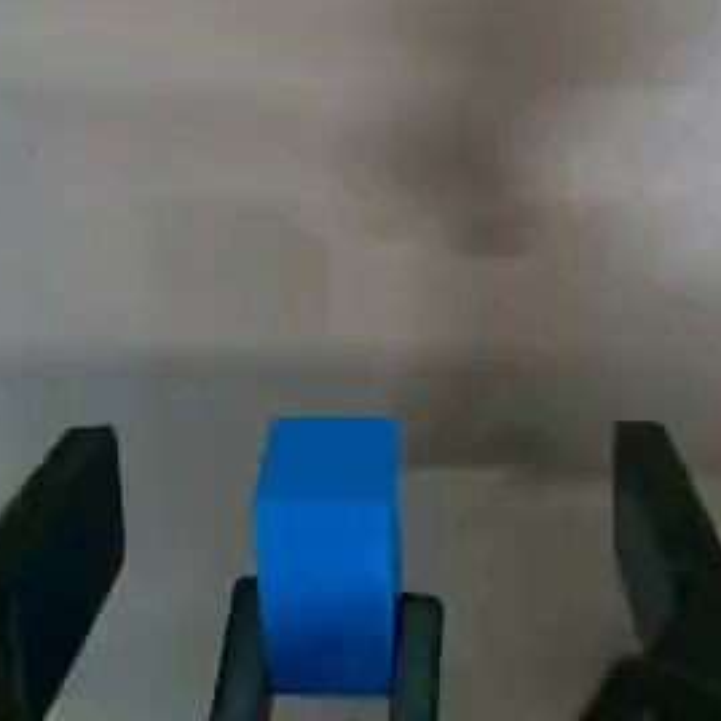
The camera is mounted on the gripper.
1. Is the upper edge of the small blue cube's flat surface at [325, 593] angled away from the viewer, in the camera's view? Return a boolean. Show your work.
Normal (right, down, forward): [-0.05, 0.43, -0.90]
Result: false
